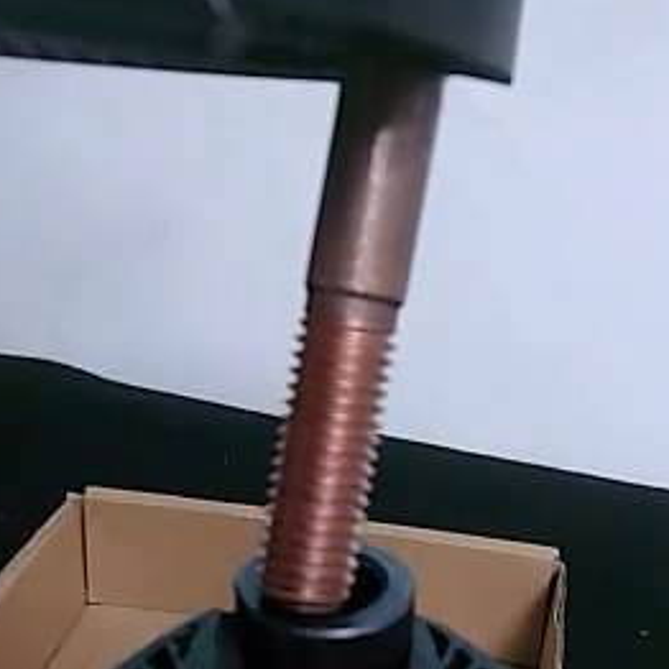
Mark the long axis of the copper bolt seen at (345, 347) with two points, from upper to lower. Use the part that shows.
(391, 68) and (301, 612)
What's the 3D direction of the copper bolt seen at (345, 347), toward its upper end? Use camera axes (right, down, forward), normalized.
x=0.16, y=-0.98, z=-0.08
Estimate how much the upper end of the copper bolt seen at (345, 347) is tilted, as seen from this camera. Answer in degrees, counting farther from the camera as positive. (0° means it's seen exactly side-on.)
-5
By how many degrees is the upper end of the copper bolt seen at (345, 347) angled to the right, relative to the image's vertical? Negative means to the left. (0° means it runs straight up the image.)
9
